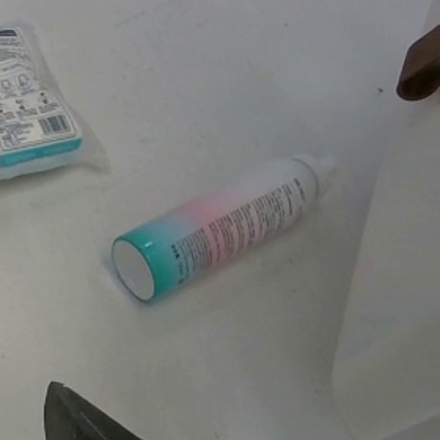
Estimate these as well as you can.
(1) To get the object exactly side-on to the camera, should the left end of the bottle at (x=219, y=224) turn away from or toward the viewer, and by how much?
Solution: Turn it 35 degrees away from the viewer
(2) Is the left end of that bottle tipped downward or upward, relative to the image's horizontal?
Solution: Down
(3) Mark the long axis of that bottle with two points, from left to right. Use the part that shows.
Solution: (x=120, y=278) and (x=334, y=162)
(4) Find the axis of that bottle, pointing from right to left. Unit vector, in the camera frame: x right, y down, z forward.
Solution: (-0.72, 0.40, -0.56)
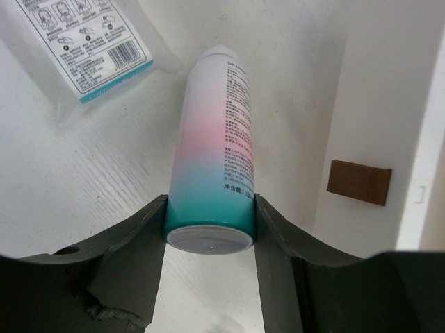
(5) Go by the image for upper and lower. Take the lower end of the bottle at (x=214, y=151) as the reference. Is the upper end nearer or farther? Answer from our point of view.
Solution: Farther
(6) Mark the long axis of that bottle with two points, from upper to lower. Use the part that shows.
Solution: (x=220, y=45) and (x=209, y=253)
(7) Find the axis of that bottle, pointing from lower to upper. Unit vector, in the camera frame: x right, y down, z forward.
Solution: (0.03, -0.83, 0.56)
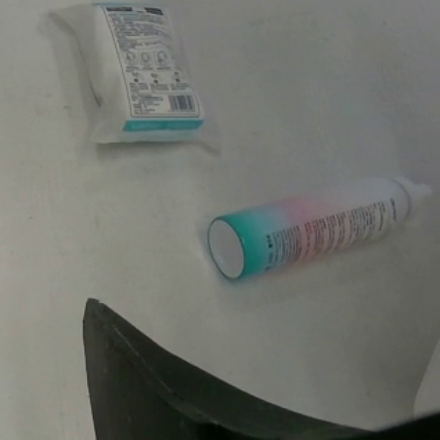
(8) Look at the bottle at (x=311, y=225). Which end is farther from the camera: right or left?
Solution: Right
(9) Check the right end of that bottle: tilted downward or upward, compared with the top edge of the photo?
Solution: Up
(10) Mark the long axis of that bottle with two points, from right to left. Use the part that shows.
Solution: (x=431, y=190) and (x=211, y=254)
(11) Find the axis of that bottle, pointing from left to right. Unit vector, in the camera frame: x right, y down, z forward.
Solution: (0.84, -0.24, 0.48)
